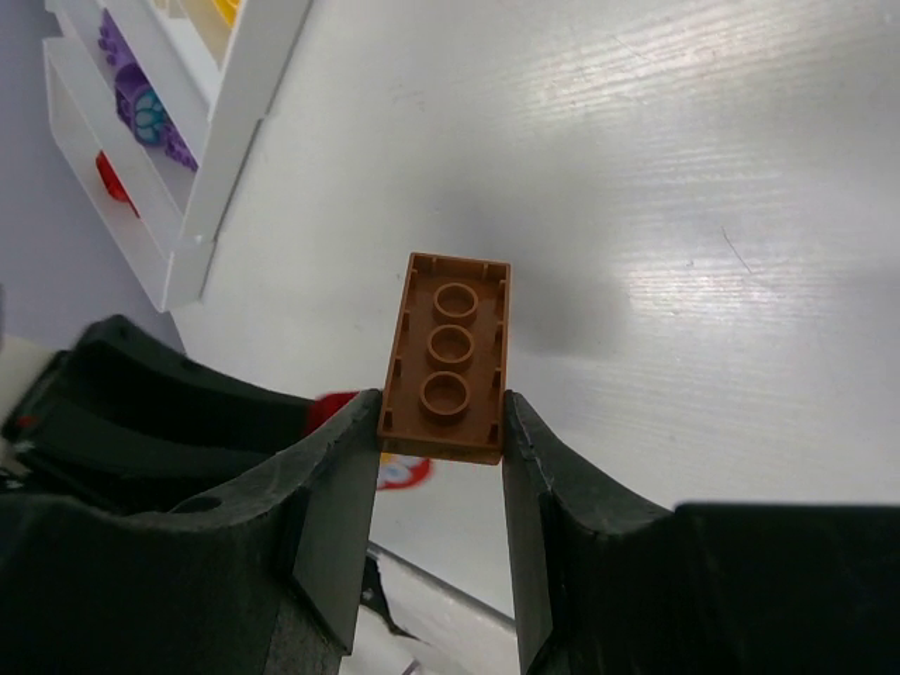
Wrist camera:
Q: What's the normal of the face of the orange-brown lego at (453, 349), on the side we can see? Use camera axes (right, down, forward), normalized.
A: (0.04, -0.56, -0.83)
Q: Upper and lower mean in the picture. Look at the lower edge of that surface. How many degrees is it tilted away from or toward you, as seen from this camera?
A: 33 degrees toward me
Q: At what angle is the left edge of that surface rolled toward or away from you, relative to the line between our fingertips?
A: 4 degrees toward me
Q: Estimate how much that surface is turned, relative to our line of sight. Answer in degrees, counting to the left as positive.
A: -3
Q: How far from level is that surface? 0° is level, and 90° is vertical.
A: 73 degrees
